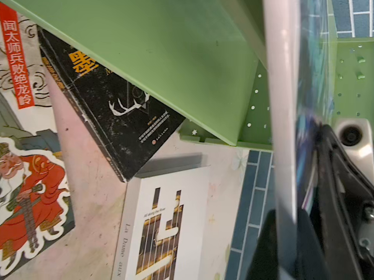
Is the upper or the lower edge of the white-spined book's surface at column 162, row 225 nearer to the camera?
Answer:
The upper edge
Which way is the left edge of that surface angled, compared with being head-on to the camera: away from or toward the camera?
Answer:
Toward the camera
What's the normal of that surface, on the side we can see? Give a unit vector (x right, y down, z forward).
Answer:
x=0.78, y=0.12, z=-0.62
